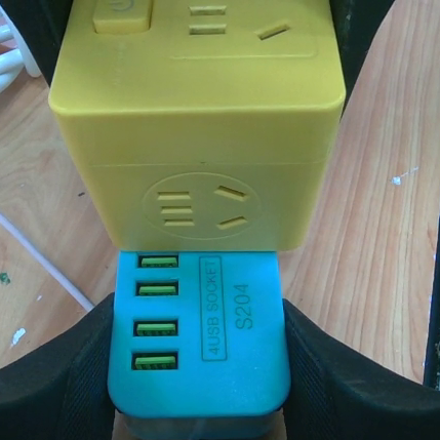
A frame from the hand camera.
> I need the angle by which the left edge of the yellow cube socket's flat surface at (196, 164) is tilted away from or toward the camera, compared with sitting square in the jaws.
2° toward
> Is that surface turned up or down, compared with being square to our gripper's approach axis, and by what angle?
10° down
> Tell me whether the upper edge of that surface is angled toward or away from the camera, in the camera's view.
toward
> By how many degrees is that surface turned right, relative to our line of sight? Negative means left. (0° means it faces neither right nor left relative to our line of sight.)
0
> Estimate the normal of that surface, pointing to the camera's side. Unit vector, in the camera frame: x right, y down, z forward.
x=0.03, y=0.83, z=-0.55
